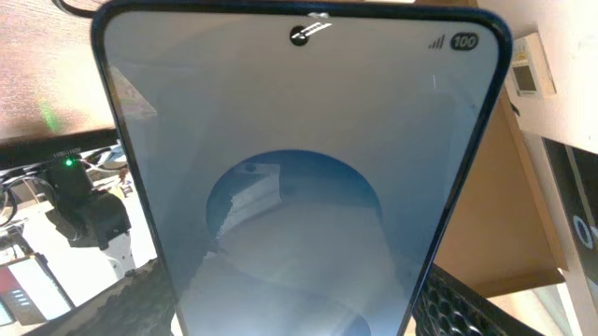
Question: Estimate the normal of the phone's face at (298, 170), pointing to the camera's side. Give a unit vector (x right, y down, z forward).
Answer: (-0.02, 0.48, -0.88)

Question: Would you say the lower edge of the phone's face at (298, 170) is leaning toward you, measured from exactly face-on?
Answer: no

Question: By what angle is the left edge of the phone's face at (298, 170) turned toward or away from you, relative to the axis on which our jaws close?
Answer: 1° away

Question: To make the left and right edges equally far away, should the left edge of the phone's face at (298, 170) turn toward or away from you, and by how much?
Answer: turn it 2° toward me

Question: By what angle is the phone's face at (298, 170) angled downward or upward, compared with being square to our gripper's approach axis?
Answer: 3° down

